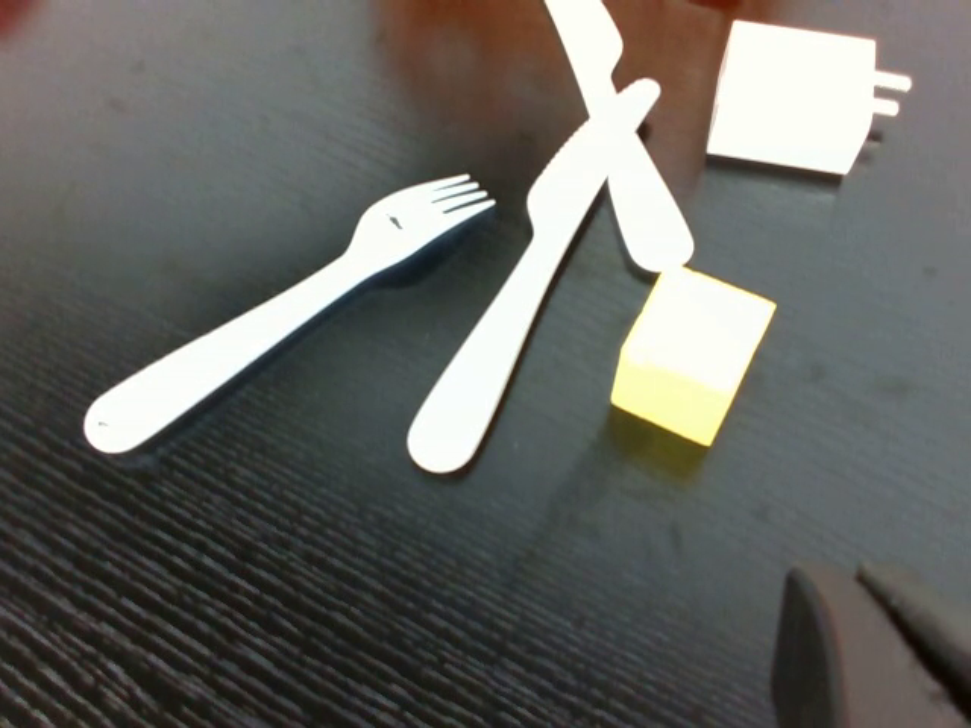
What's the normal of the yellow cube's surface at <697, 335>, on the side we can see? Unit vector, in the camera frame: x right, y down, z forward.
x=-0.04, y=-0.43, z=-0.90
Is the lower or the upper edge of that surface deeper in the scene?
upper
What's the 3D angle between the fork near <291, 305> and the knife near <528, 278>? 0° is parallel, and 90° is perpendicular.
27°
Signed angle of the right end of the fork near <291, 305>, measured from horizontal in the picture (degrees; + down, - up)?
-36
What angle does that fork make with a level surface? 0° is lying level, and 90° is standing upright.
4°
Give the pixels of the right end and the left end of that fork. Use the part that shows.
<474, 171> and <94, 447>
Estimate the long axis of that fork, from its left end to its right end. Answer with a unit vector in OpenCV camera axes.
x=0.76, y=-0.60, z=0.25
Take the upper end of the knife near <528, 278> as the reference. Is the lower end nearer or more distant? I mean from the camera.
nearer
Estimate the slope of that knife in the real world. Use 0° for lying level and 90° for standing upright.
0°
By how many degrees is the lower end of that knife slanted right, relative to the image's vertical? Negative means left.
-26
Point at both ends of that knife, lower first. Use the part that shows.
<433, 473> and <629, 69>
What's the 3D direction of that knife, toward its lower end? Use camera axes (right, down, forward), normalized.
x=-0.39, y=0.81, z=-0.44
